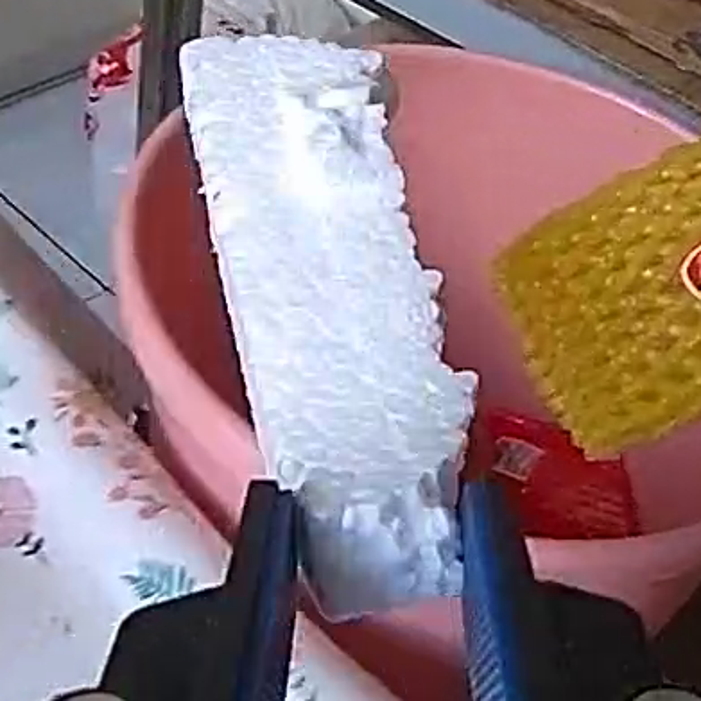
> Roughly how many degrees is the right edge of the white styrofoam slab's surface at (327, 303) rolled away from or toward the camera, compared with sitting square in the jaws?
away by 2°
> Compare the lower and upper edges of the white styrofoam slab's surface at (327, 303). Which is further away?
upper
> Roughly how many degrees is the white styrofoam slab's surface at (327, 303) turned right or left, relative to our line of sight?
right by 1°
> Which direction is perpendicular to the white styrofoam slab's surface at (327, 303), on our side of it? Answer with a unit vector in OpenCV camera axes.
x=0.03, y=-0.54, z=-0.84
